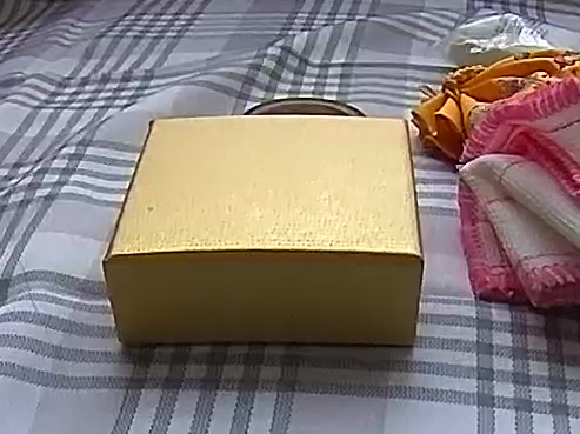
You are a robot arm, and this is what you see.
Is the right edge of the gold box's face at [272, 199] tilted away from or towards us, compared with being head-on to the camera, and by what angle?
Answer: 2° towards
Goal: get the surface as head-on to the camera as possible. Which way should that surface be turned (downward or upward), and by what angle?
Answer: turn it 57° down
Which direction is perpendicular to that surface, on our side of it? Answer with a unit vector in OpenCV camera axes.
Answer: [-0.01, -0.82, -0.57]
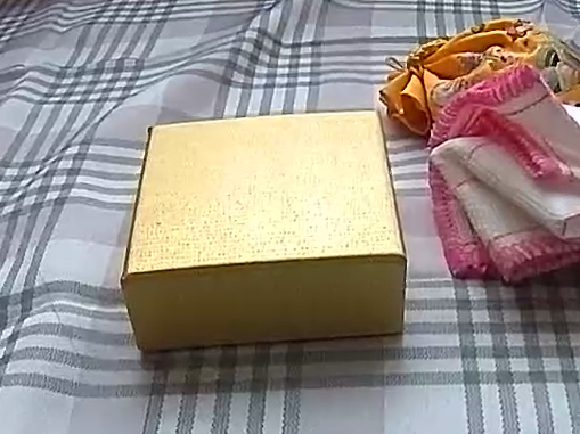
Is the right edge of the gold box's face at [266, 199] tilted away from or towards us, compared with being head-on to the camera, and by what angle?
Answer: 6° towards
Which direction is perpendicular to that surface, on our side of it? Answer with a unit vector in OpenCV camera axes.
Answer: [-0.05, -0.78, -0.63]
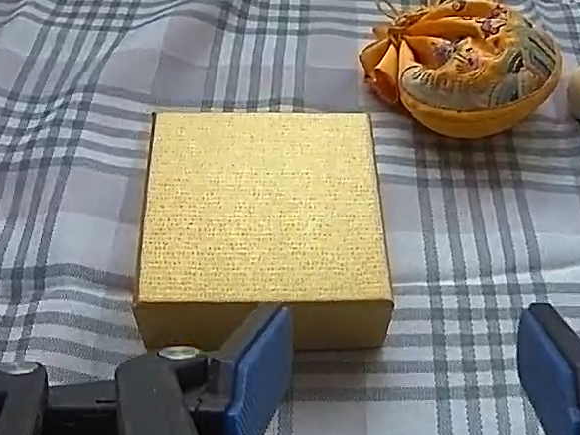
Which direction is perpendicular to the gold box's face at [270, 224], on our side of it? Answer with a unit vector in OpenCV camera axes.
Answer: [0.04, -0.57, -0.82]
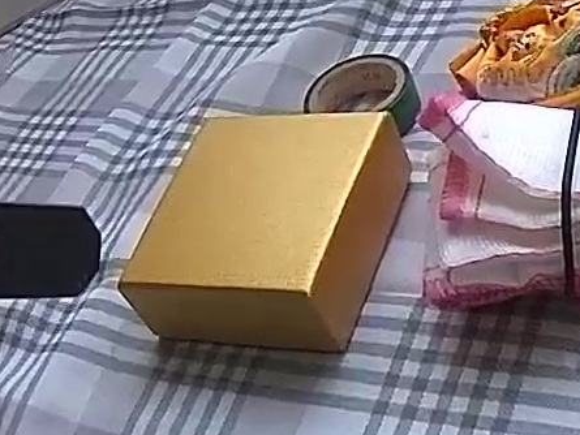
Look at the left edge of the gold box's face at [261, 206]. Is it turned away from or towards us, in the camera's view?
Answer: away
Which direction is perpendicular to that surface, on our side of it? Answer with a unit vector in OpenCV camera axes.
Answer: [-0.38, -0.64, -0.66]
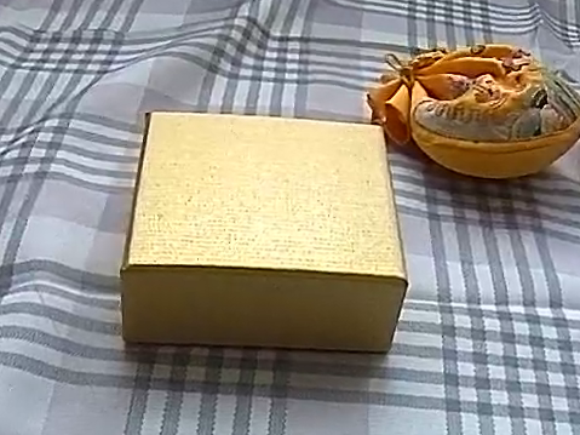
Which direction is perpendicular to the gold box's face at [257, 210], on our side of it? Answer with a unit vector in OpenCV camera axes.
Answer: [0.11, -0.76, -0.64]
